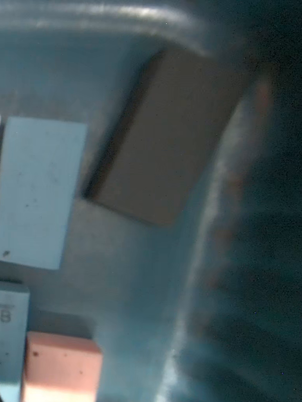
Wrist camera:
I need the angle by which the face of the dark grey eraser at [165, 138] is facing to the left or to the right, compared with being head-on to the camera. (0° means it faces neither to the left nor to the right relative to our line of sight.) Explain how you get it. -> Normal (right, down, forward): x=0.46, y=0.06, z=-0.88
Result: 29 deg to the right
